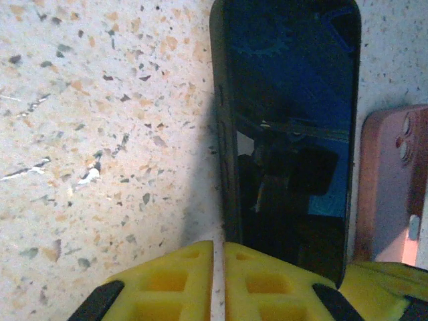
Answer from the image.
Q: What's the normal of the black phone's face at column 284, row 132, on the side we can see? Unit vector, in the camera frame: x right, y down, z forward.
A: (0.48, 0.17, -0.86)
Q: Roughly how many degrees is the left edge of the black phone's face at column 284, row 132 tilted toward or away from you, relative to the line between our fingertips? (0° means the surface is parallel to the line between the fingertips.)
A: 30° toward me
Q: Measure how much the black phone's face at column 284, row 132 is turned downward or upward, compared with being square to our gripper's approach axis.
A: 16° upward
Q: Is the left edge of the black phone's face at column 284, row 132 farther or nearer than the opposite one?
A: nearer
